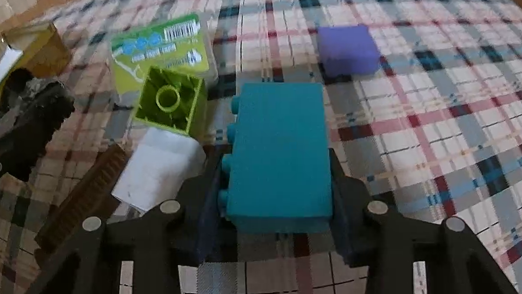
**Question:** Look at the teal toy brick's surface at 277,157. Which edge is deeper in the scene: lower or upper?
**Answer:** Upper.

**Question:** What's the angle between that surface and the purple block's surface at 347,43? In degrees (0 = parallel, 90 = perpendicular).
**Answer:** 3 degrees.

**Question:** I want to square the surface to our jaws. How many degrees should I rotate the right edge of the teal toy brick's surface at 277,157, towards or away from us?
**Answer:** Turn it 3 degrees away from us.

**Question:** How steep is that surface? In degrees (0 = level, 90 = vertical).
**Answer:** 4 degrees.

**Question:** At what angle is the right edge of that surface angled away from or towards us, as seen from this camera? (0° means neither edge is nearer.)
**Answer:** 2 degrees towards.

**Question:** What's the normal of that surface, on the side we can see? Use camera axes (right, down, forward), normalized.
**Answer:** (-0.08, -0.48, -0.88)

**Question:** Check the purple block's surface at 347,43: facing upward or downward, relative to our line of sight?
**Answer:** Up.

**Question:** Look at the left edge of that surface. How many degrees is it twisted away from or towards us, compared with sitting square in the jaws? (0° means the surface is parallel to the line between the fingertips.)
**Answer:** 5 degrees away.

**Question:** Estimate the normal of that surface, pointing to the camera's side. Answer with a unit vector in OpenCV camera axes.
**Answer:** (-0.12, -0.49, -0.86)

